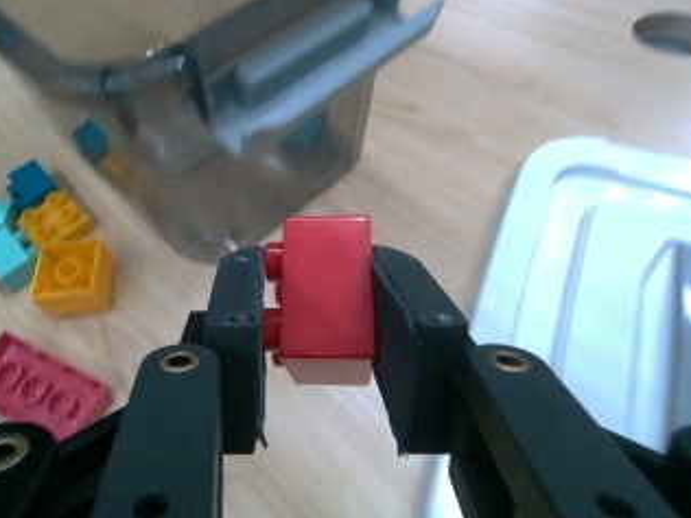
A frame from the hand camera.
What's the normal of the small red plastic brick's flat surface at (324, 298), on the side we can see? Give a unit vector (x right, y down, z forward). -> (0.07, -0.37, -0.93)
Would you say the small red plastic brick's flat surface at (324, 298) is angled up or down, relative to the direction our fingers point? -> up
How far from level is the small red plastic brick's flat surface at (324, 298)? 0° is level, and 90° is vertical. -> 12°
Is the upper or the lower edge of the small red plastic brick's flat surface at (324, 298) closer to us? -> the lower edge
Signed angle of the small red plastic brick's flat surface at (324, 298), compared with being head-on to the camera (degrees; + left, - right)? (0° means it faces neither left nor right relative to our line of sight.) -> -2
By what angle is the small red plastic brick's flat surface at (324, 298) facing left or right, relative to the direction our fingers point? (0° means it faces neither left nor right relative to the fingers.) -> 5° left
